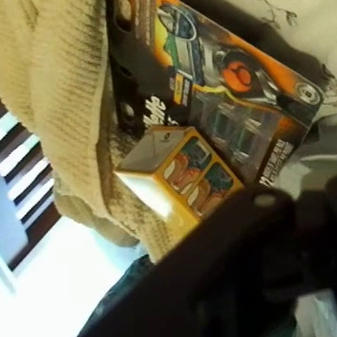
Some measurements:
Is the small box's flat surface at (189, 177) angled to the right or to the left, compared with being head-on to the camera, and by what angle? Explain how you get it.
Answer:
Normal (right, down, forward): [0.56, 0.06, -0.83]
Result: 36° right.
